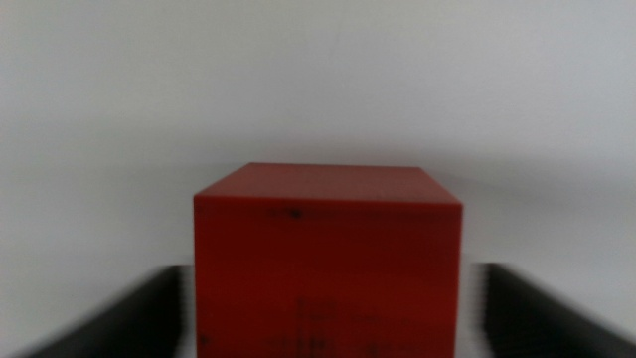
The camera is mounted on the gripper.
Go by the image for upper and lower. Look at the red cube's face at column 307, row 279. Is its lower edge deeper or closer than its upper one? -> deeper
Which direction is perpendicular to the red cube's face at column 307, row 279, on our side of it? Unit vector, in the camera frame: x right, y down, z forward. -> (0.01, 0.15, -0.99)
